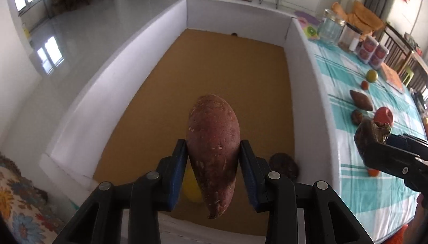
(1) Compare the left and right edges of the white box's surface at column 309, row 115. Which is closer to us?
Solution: the right edge
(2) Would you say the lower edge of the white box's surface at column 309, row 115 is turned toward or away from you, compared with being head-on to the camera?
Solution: toward me
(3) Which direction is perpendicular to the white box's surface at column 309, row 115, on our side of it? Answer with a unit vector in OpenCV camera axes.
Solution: [-0.97, -0.20, 0.11]
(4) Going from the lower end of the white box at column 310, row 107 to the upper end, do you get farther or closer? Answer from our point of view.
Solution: farther
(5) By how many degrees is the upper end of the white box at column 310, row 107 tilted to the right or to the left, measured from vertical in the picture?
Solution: to the left by 10 degrees
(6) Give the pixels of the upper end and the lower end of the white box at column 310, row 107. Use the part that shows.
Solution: column 286, row 20 and column 316, row 196
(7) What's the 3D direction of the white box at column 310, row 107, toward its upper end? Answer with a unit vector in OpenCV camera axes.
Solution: [0.23, -0.82, 0.52]
